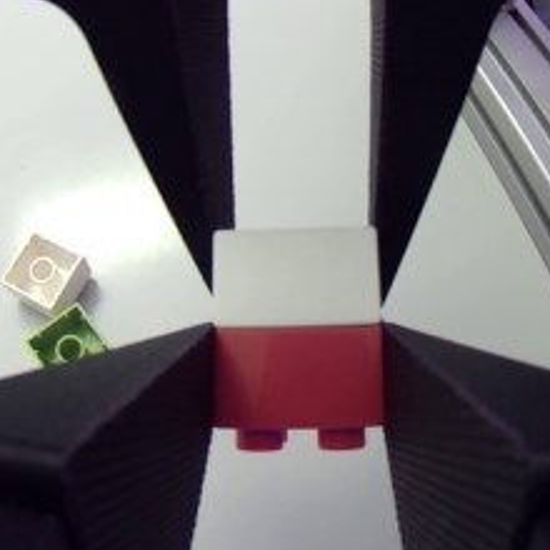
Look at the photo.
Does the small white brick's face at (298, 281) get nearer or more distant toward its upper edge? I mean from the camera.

more distant

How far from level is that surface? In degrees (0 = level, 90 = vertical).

16 deg

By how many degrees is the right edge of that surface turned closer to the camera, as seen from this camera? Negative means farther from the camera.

1

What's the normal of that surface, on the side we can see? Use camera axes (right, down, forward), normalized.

(-0.06, -0.17, -0.98)

